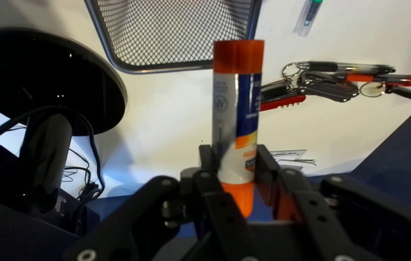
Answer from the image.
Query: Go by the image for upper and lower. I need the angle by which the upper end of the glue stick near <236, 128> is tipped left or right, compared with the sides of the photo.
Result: Left by 1°
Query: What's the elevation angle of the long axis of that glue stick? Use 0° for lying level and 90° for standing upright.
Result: 40°
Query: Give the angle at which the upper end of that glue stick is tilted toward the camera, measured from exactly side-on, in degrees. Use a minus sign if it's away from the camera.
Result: 21
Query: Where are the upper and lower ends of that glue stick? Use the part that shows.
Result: <234, 40> and <238, 216>
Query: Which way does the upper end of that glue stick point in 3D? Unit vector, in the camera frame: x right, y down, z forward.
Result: (-0.05, -0.94, -0.32)
